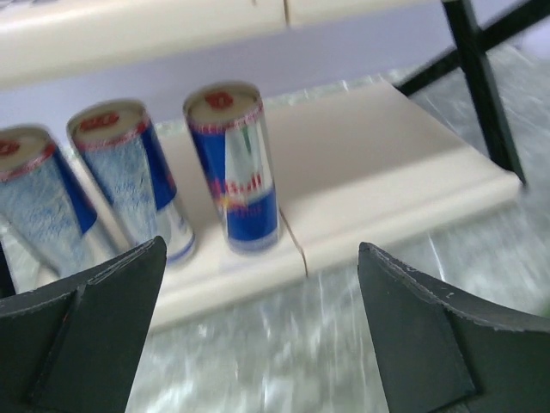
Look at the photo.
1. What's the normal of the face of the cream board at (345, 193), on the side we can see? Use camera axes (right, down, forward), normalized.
(-0.09, -0.70, -0.71)
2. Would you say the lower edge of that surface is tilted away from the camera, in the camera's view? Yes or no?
no
